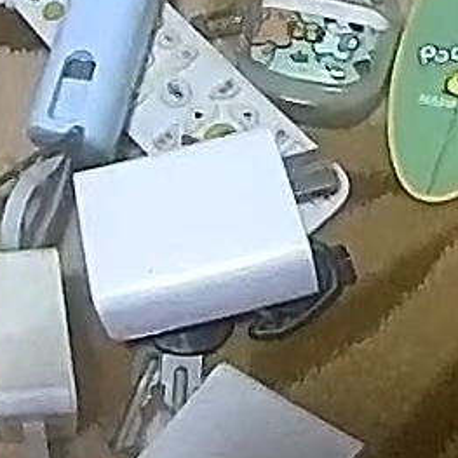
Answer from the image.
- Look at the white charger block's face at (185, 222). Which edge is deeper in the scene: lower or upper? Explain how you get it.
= Normal (right, down, forward): (-0.07, -0.46, -0.89)
Result: Upper
